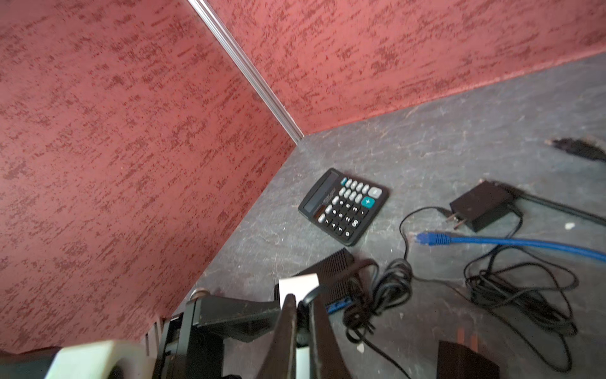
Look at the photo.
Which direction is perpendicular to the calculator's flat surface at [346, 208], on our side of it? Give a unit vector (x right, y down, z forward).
(-0.51, -0.62, -0.59)

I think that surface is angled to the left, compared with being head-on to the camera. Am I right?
Yes.

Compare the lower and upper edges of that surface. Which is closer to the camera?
Lower.

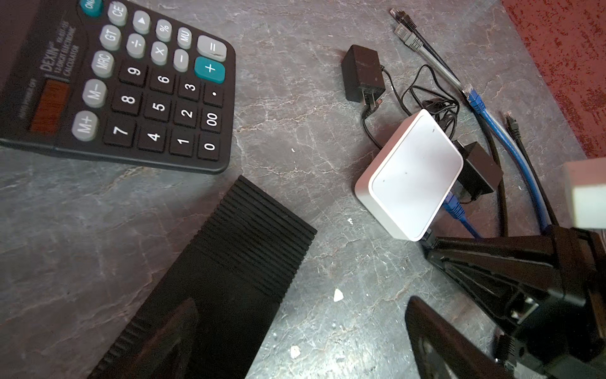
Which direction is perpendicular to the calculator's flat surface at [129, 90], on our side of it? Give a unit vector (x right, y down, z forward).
(0.46, -0.29, -0.84)

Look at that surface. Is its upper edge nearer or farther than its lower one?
Farther.

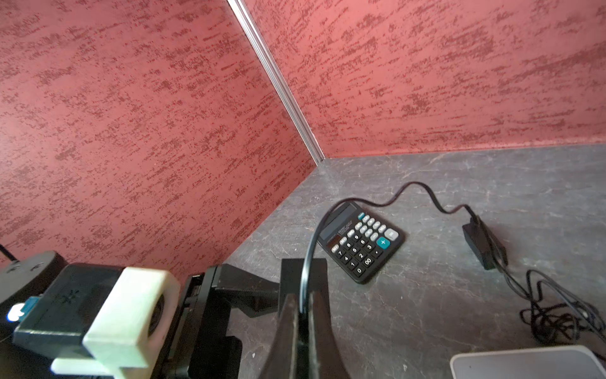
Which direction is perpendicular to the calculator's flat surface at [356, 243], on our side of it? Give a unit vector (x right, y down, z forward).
(-0.43, -0.73, -0.54)

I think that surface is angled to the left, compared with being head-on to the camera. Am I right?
Yes.

